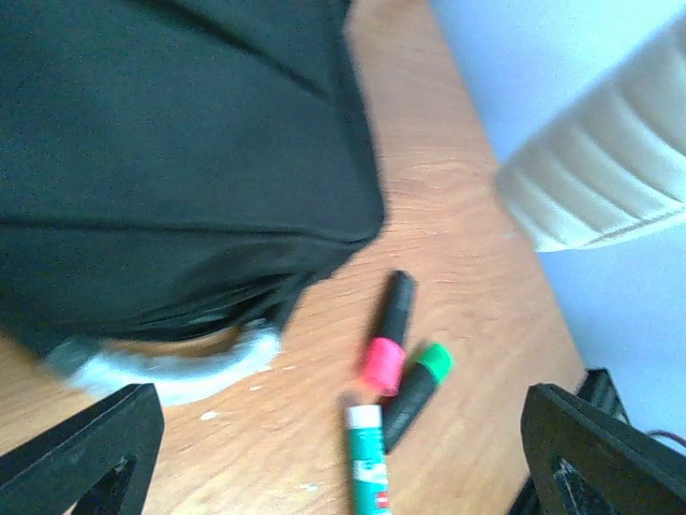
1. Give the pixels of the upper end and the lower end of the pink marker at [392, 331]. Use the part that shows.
[406, 272] and [376, 393]
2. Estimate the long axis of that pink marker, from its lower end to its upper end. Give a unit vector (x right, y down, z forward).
[0.27, -0.68, 0.68]
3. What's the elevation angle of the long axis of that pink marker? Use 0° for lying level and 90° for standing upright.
2°.
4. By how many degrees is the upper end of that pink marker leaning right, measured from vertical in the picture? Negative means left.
14
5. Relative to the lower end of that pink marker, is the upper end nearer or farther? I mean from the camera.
Farther.
